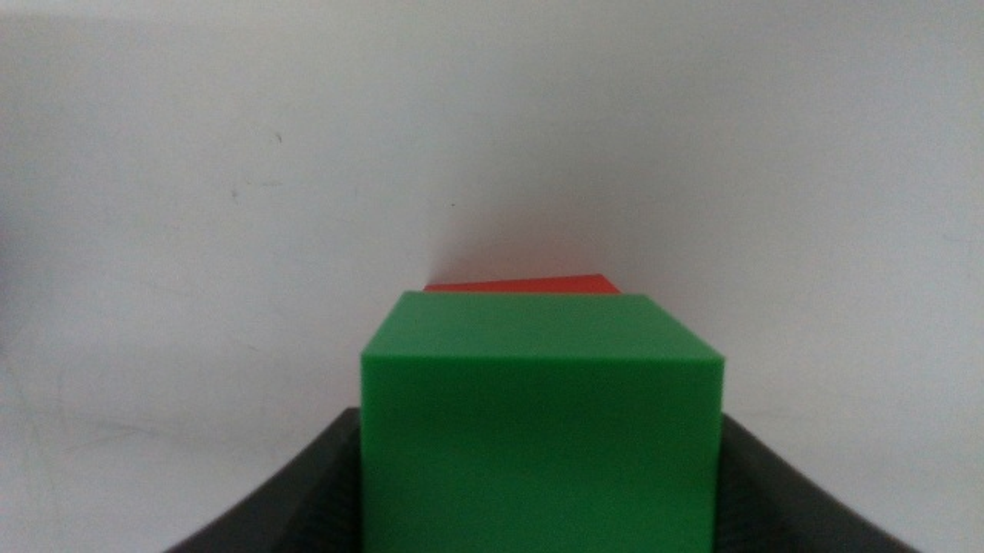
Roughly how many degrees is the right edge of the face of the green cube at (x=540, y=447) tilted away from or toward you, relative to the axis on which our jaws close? 1° toward
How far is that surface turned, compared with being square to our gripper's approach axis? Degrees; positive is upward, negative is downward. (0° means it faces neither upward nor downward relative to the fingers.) 14
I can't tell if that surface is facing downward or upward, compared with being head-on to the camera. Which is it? down
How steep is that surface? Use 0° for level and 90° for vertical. 2°
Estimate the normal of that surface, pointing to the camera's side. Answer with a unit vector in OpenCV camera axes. x=-0.02, y=0.11, z=-0.99
